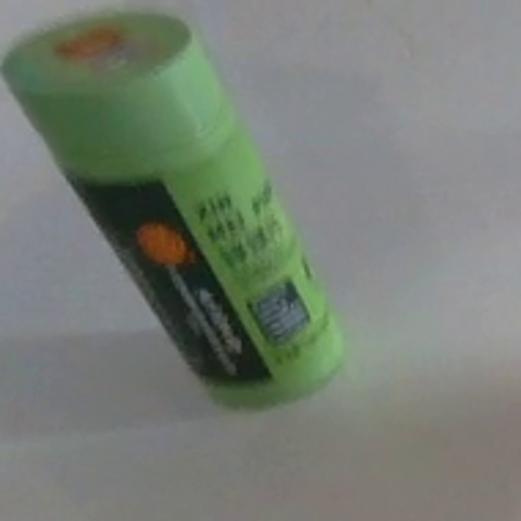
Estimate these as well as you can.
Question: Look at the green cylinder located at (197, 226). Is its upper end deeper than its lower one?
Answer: no

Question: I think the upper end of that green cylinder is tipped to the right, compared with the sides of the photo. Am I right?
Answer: no

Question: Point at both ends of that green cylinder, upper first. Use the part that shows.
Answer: (75, 19) and (295, 397)

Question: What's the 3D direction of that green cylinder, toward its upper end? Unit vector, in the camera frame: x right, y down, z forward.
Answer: x=-0.35, y=-0.80, z=-0.48

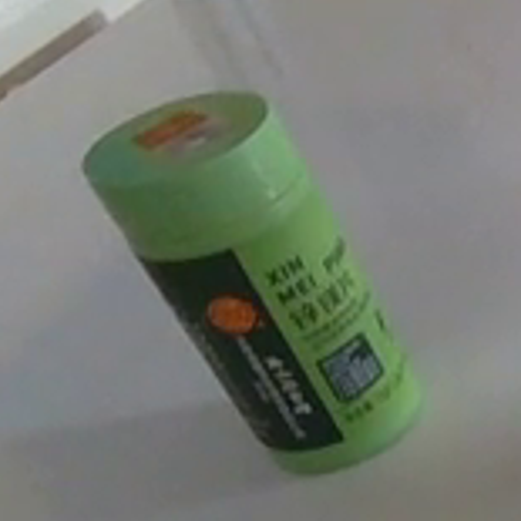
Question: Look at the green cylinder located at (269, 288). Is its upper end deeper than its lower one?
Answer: no

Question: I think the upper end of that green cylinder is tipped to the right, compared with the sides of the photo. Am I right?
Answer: no

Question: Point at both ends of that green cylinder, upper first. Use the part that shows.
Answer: (163, 106) and (367, 457)

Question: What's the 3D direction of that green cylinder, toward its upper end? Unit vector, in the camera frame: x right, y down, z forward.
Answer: x=-0.40, y=-0.81, z=-0.43

